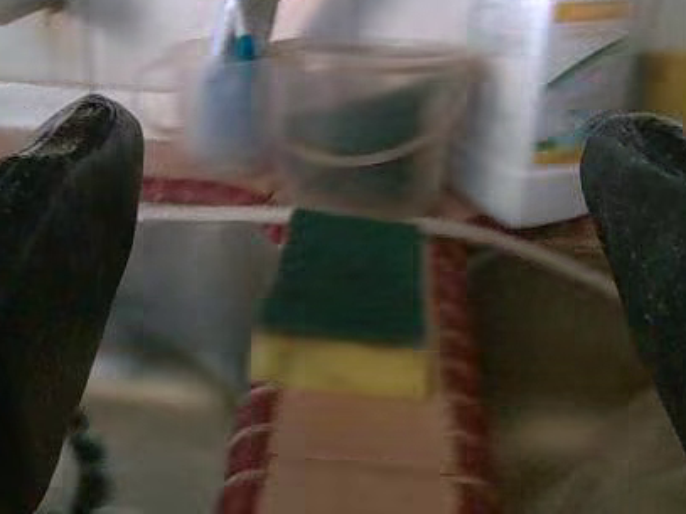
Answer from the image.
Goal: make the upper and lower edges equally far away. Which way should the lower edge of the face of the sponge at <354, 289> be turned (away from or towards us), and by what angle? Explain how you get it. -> Normal (right, down, forward): (0.03, -0.82, -0.57)
Result: turn it away from us by 53 degrees
